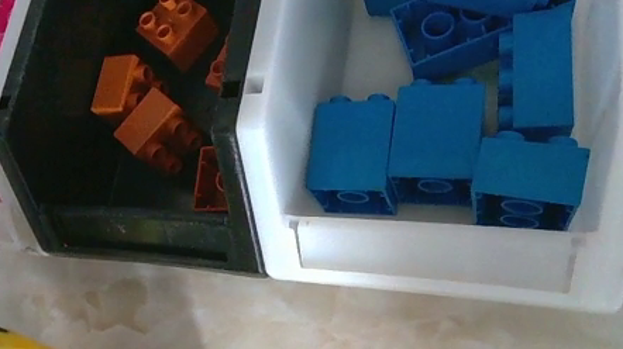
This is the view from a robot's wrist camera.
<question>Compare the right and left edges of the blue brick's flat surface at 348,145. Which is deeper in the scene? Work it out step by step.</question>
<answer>Normal (right, down, forward): (-0.27, -0.36, -0.89)
Result: left</answer>
